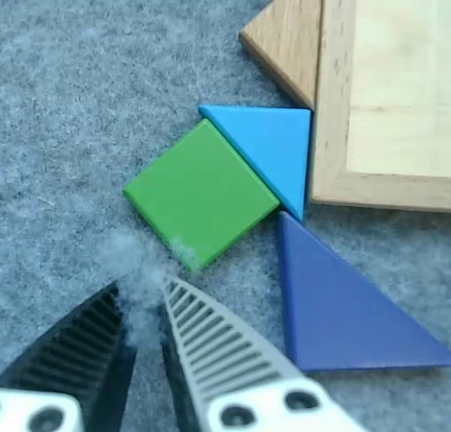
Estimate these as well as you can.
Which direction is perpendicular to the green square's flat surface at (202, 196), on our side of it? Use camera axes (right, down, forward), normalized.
x=0.06, y=-0.09, z=-0.99

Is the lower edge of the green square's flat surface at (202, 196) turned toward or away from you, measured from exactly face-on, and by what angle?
8 degrees toward

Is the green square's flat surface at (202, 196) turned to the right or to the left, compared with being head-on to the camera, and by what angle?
0 degrees

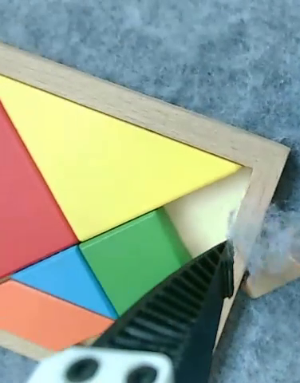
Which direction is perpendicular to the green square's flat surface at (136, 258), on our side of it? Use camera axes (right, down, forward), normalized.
x=-0.39, y=0.24, z=-0.89

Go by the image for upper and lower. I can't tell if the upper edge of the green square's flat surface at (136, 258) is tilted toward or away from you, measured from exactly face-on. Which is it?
toward

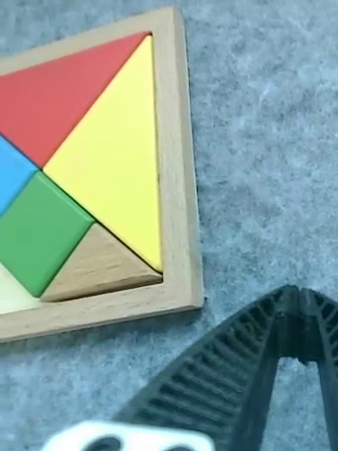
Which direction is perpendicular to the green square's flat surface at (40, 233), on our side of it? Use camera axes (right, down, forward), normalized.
x=-0.52, y=-0.21, z=-0.83

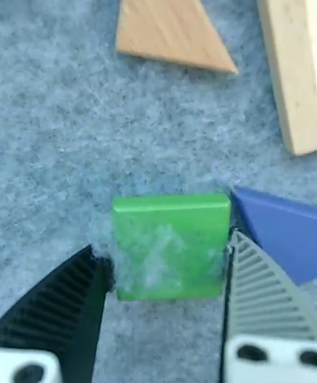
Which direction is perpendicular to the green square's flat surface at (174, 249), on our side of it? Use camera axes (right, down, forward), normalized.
x=0.06, y=0.36, z=-0.93

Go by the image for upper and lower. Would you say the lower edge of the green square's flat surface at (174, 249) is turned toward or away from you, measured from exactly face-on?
away

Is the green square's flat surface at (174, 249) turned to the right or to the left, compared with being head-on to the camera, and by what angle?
7 degrees right

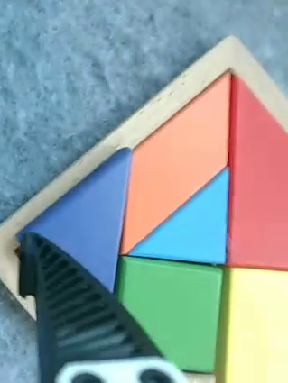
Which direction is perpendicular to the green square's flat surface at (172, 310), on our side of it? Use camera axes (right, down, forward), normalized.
x=0.35, y=0.01, z=-0.94

